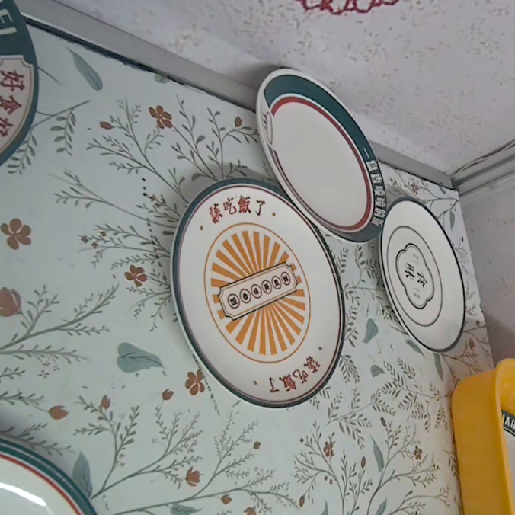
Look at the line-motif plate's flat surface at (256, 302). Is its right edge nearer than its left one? Nope.
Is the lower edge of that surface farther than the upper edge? Nope.
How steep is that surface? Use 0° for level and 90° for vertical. 0 degrees.
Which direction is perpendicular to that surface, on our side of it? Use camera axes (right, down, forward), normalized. x=0.63, y=-0.30, z=-0.72
